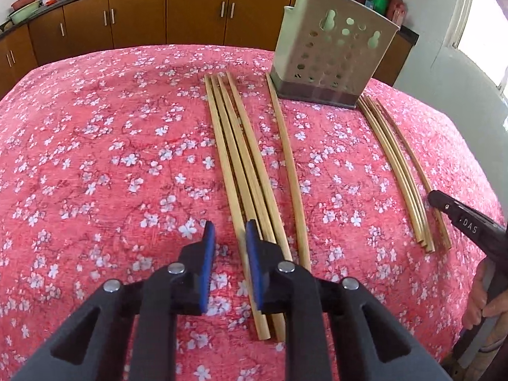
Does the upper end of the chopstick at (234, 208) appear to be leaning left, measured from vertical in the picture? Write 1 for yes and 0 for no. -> 1
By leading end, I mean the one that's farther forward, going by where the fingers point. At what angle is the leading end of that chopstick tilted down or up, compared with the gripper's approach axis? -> 41° up
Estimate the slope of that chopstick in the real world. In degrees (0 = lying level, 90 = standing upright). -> 1°
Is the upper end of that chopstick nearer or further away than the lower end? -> further away
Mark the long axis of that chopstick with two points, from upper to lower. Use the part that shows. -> (207, 74) and (261, 340)
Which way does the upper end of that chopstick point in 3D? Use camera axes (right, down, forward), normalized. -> x=-0.23, y=-0.85, z=0.47
